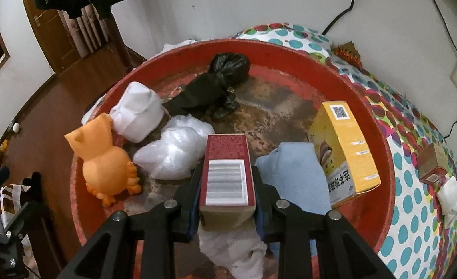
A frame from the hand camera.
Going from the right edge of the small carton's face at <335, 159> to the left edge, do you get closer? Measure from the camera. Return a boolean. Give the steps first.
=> Normal (right, down, forward): (-1.00, 0.05, -0.02)
Result: false
